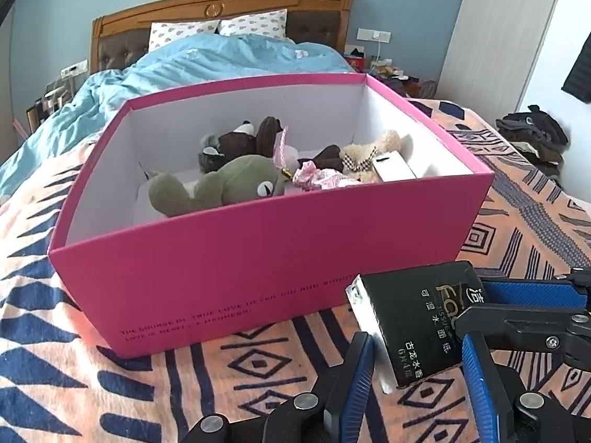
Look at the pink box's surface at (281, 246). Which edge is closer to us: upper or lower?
the upper edge

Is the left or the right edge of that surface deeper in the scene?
the right edge

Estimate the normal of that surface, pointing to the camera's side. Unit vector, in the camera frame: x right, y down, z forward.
(0.25, 0.62, -0.74)

